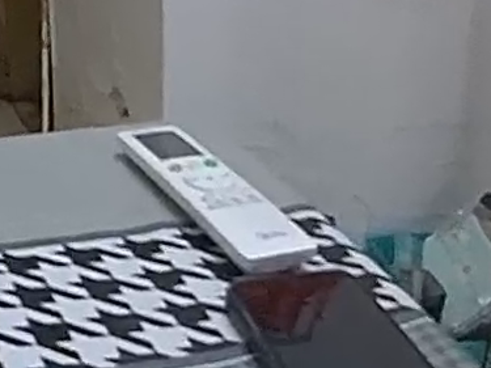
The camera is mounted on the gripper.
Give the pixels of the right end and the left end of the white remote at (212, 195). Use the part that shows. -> (297, 271) and (124, 122)
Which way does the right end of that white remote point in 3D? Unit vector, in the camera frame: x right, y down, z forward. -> x=0.53, y=0.39, z=-0.75
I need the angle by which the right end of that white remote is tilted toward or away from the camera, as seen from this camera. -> 52 deg toward
